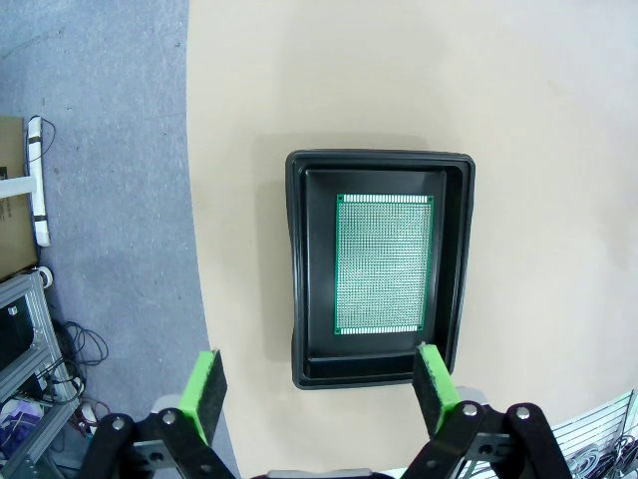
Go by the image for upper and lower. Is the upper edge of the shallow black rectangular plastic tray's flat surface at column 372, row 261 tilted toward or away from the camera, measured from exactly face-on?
toward
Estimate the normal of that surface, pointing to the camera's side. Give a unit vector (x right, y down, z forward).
x=0.06, y=0.22, z=-0.97
